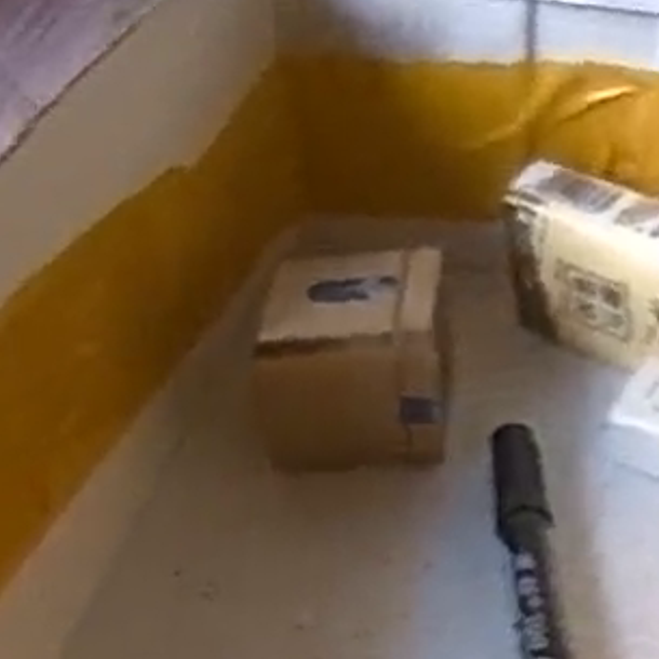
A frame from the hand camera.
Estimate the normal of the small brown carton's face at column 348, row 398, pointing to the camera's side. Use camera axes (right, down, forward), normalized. x=-0.13, y=0.61, z=-0.78
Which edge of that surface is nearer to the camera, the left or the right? the right edge
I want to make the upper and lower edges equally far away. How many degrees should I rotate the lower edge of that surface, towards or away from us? turn it towards us by 41°
